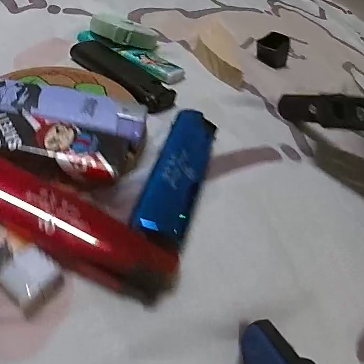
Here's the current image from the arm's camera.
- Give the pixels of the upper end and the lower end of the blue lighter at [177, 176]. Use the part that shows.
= [200, 112] and [152, 240]
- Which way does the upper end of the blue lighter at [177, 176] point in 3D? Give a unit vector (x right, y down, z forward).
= x=0.25, y=-0.68, z=0.69
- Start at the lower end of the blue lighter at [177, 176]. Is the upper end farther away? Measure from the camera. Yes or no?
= yes
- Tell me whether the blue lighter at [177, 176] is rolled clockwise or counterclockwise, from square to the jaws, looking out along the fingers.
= clockwise
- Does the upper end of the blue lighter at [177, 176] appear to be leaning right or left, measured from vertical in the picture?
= right
